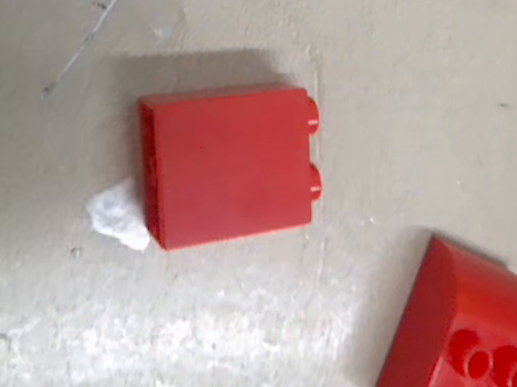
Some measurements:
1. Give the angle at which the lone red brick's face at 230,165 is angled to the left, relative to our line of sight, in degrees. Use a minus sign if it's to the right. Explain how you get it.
Normal (right, down, forward): x=0.39, y=0.23, z=-0.89
Result: -21
